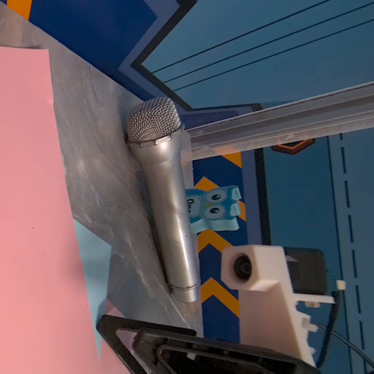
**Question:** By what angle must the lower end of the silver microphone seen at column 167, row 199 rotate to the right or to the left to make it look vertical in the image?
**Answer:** turn it 11 degrees to the left

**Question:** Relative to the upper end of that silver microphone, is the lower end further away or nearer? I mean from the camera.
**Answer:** further away

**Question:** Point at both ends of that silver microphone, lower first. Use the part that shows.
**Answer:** column 187, row 302 and column 148, row 100

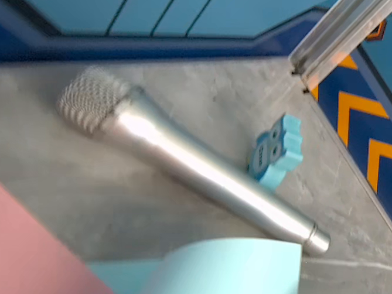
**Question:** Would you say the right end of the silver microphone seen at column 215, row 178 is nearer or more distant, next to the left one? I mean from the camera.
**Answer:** more distant

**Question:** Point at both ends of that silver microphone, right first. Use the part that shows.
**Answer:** column 325, row 251 and column 71, row 82

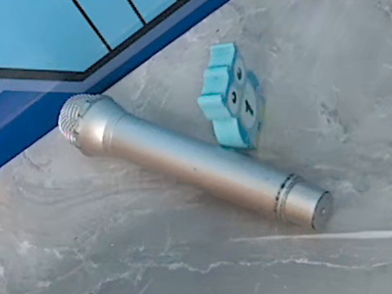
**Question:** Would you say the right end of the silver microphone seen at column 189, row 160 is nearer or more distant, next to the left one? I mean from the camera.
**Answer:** nearer

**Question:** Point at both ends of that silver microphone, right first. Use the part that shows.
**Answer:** column 328, row 214 and column 60, row 111

